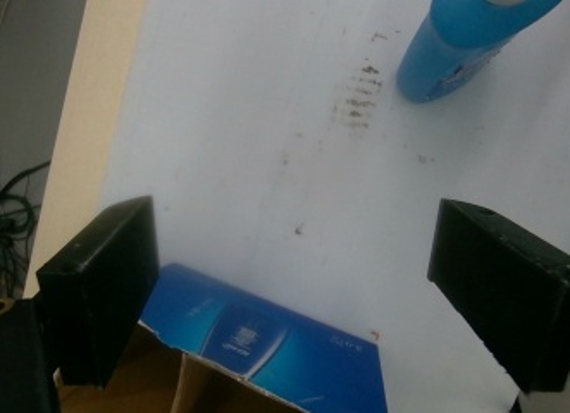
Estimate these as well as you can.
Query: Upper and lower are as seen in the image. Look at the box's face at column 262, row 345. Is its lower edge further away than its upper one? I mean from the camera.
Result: no
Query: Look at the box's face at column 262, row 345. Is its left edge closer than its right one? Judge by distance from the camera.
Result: yes
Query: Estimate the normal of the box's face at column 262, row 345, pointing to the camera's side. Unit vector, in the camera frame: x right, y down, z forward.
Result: (0.33, -0.94, -0.11)
